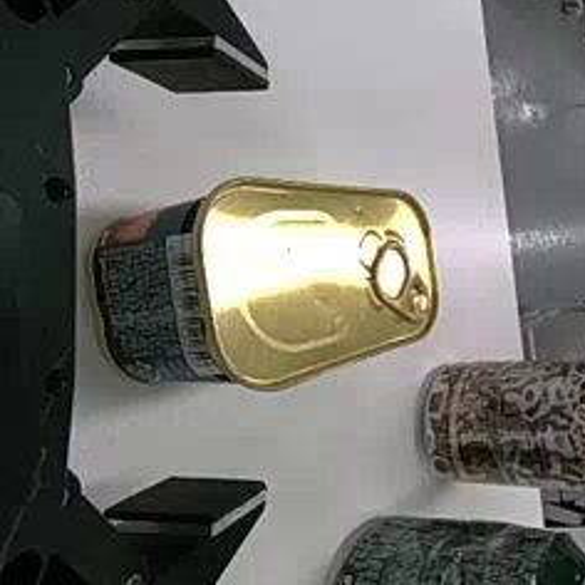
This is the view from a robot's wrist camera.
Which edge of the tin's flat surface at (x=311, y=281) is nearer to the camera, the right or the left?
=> The left edge
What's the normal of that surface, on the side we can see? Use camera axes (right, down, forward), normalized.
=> [0.68, -0.08, -0.73]
